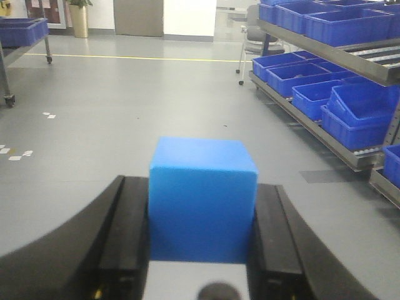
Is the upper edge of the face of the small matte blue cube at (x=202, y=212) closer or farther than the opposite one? Closer
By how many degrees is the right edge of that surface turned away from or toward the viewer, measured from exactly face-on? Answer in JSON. {"direction": "away", "degrees": 1}
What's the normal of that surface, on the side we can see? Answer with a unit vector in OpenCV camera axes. x=0.01, y=0.48, z=-0.88
